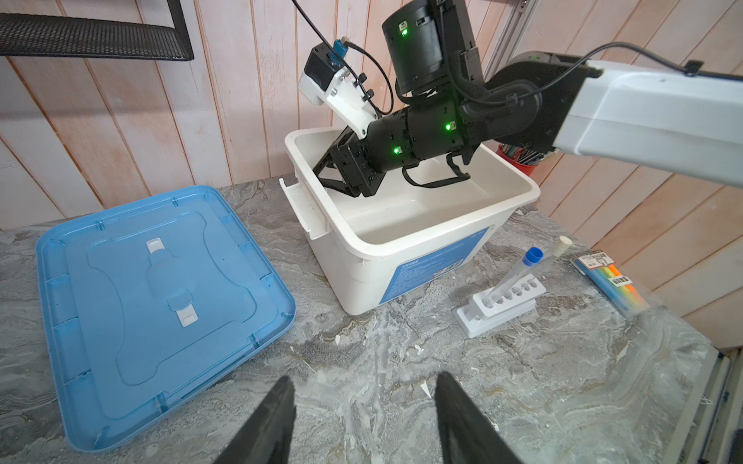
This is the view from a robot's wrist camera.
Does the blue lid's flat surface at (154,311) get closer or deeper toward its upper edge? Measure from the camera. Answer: Deeper
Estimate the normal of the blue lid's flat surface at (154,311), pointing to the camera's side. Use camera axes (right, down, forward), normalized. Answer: x=0.19, y=-0.69, z=-0.70
